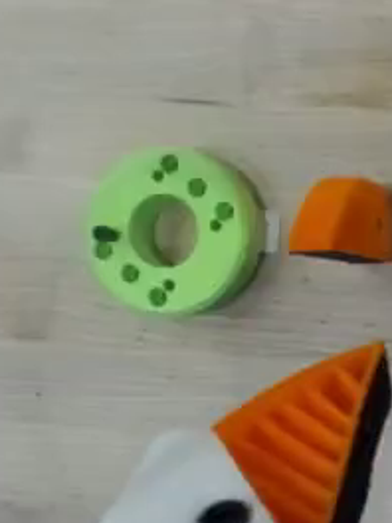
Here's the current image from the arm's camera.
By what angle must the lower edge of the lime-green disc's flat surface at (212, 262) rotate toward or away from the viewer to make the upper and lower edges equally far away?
turn it away from the viewer by 3°
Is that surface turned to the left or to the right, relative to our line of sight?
left
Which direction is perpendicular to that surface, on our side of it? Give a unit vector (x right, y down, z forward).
x=-0.50, y=-0.05, z=-0.86
